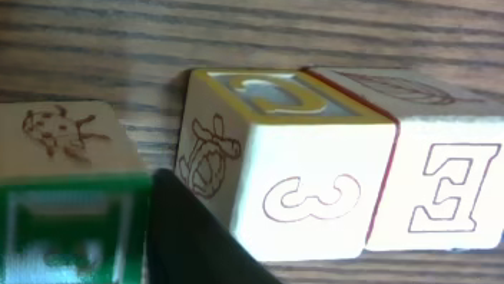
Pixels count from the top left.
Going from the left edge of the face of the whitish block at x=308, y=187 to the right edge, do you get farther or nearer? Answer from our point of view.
farther
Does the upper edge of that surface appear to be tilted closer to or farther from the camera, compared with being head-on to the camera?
closer
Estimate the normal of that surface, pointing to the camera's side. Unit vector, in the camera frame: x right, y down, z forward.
x=0.45, y=0.46, z=-0.76
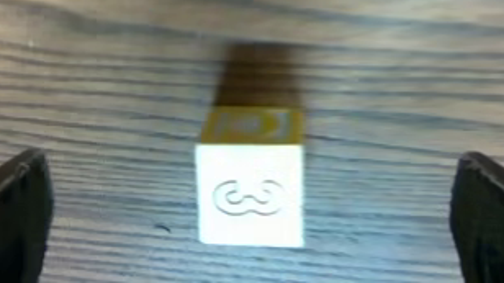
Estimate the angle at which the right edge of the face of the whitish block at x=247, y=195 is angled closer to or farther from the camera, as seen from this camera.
closer by 6 deg
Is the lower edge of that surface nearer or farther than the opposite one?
farther
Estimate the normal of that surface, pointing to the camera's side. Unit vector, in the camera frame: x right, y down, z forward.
x=-0.08, y=0.40, z=-0.91
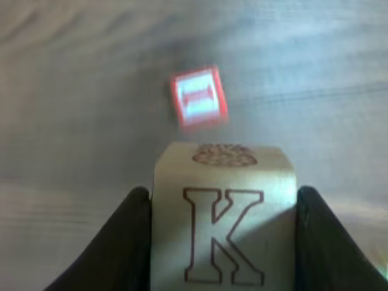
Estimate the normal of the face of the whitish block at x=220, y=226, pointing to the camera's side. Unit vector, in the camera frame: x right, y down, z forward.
x=-0.04, y=0.15, z=-0.99
